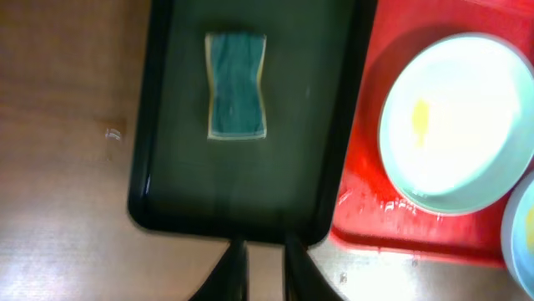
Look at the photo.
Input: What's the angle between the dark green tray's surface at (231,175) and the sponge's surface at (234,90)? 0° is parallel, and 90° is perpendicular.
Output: 1°.
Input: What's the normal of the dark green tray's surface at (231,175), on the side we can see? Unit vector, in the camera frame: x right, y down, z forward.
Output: [0.13, 0.14, -0.98]
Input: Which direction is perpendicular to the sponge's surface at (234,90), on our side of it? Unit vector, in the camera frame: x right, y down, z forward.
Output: [0.12, 0.13, -0.98]
